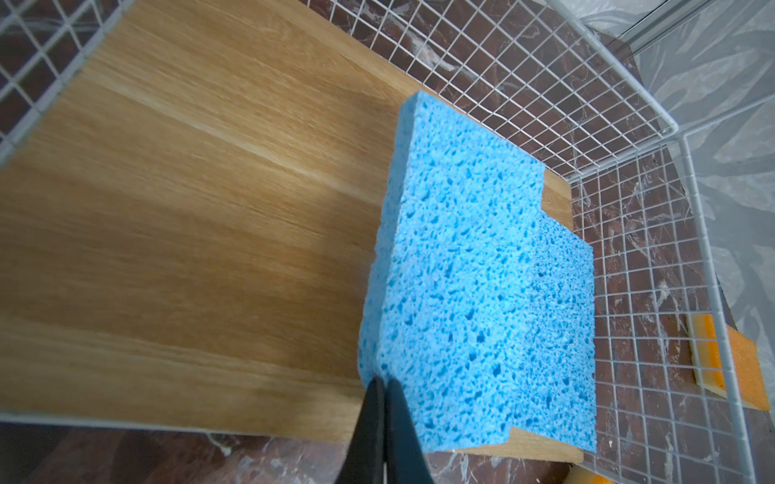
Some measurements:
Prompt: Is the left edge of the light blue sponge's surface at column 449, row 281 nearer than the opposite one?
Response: yes

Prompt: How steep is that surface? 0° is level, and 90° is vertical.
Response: 12 deg

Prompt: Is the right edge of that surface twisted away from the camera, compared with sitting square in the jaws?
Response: yes

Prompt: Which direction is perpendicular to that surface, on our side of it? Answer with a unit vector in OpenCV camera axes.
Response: (0.44, -0.02, -0.90)

